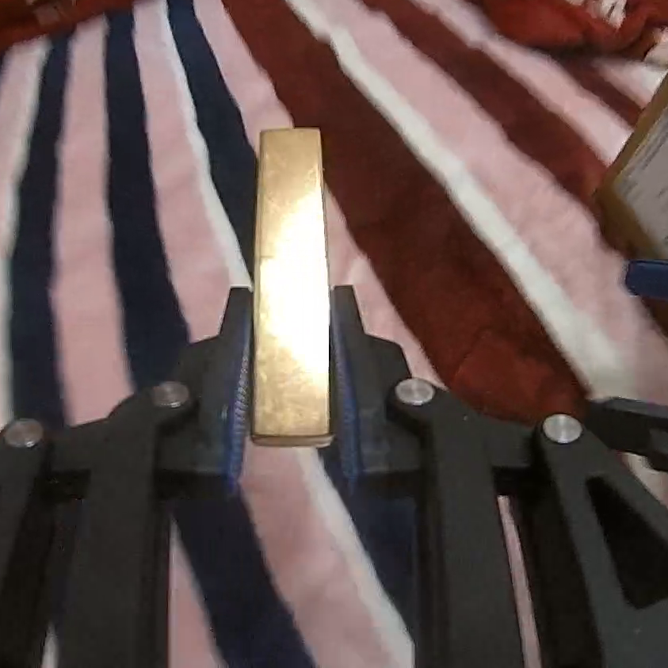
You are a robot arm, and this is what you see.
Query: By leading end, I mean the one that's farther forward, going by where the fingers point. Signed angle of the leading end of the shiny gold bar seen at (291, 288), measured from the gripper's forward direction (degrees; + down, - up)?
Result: -37
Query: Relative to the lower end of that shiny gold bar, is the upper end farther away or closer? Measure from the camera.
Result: farther away
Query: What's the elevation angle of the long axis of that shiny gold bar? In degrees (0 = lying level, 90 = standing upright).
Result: 9°
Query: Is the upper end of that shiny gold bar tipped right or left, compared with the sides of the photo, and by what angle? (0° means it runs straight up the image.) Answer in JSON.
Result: {"direction": "left", "degrees": 1}
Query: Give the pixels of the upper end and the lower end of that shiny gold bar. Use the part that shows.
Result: (289, 128) and (293, 446)
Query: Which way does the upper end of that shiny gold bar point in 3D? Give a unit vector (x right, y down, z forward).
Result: (-0.05, -0.95, 0.32)
